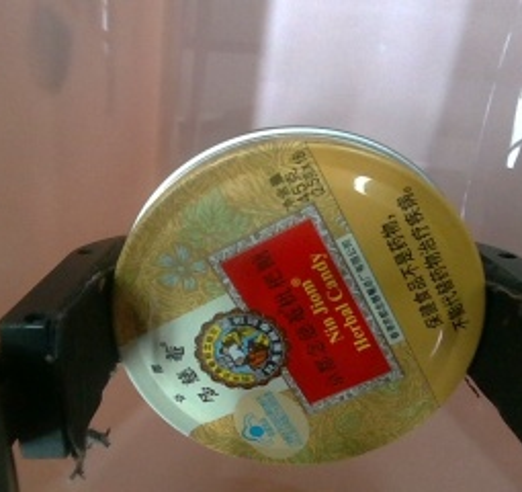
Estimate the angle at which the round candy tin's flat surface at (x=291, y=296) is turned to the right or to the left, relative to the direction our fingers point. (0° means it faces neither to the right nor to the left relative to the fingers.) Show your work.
Normal (right, down, forward): (0.00, 0.29, -0.96)
Fingers: (-0.04, -0.31, 0.95)
Result: To the left by 3 degrees.

